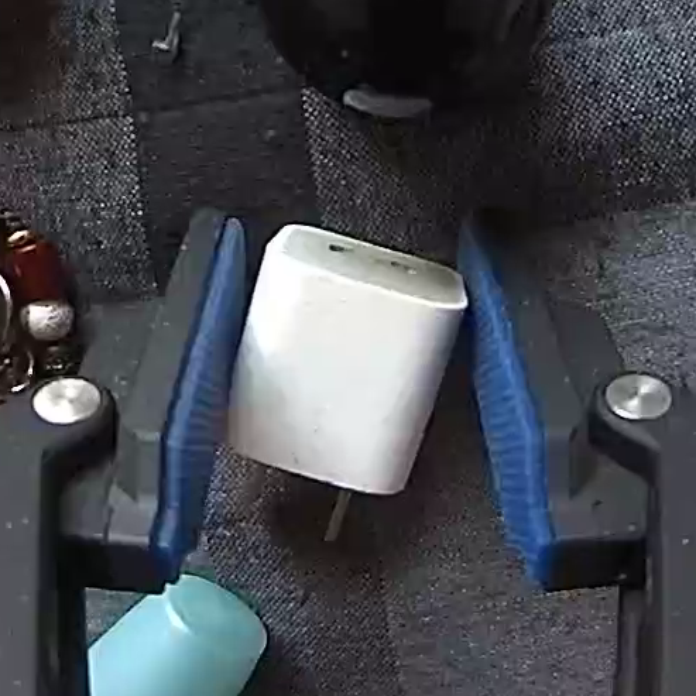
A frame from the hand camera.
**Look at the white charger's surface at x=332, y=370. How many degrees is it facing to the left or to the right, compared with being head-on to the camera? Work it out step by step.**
Normal (right, down, forward): x=-0.08, y=0.29, z=-0.95
Result: 6° to the left

